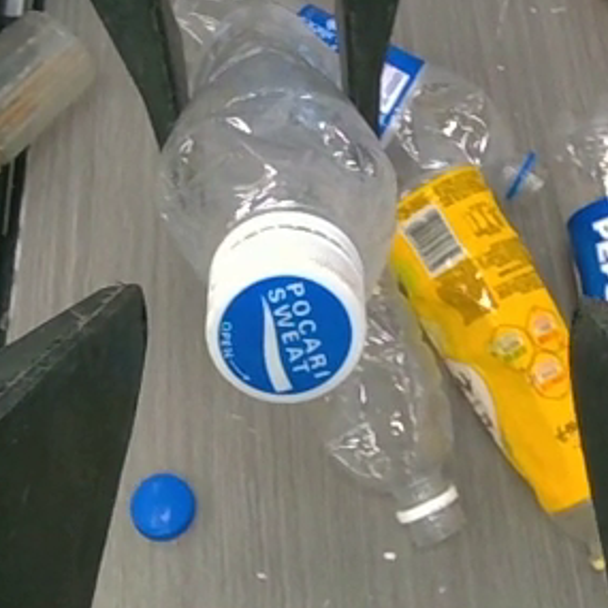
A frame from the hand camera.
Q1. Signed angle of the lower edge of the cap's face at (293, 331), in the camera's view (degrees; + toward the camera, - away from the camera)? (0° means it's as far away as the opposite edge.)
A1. -22

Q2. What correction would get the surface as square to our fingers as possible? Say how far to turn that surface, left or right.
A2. turn it 8 degrees left

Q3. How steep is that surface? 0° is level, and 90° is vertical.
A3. 42 degrees

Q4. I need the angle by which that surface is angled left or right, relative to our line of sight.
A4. 2 degrees right

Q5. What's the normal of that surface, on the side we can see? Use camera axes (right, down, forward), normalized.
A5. (0.05, 0.34, -0.94)

